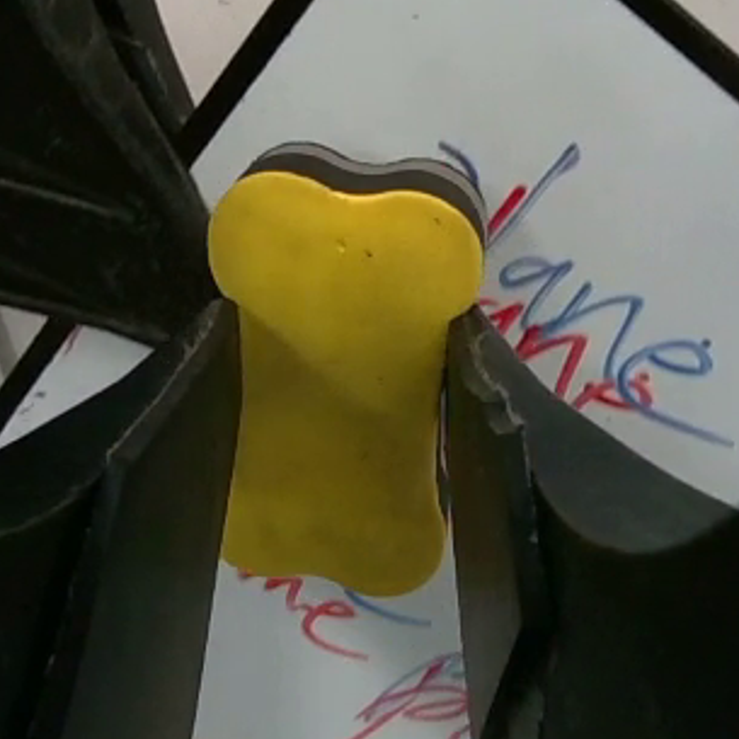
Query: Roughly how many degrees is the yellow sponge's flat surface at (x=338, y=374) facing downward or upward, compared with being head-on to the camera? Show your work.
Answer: Normal (right, down, forward): [-0.15, 0.44, -0.88]
Result: 27° down
